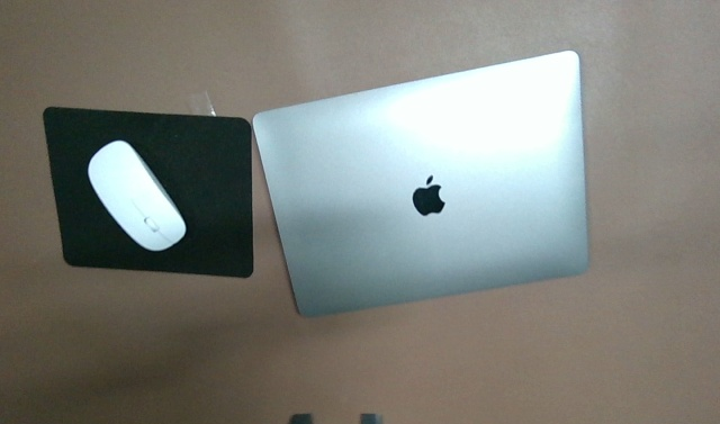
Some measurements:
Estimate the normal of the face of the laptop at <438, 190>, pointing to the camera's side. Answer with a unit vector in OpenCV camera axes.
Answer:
x=-0.04, y=0.15, z=-0.99
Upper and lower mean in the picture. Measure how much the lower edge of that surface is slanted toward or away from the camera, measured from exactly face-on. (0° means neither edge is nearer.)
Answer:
away from the camera by 6°
